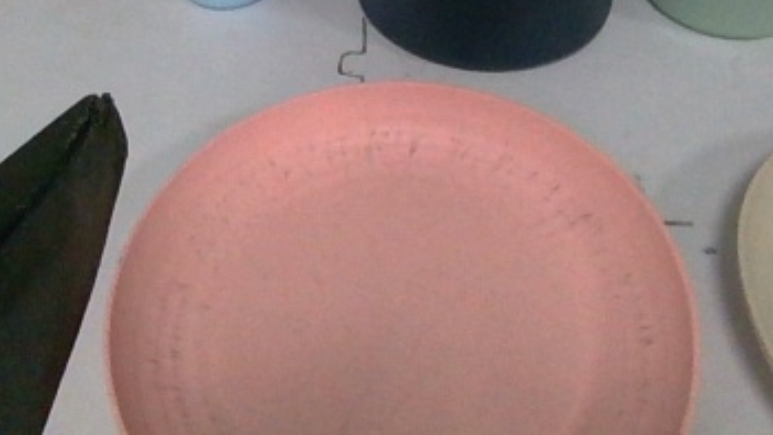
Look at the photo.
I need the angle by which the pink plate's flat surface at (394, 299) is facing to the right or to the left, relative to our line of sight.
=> right by 2 degrees
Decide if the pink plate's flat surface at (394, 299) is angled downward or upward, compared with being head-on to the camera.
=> up
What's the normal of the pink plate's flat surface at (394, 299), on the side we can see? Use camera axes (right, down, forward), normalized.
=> [0.02, -0.63, -0.78]
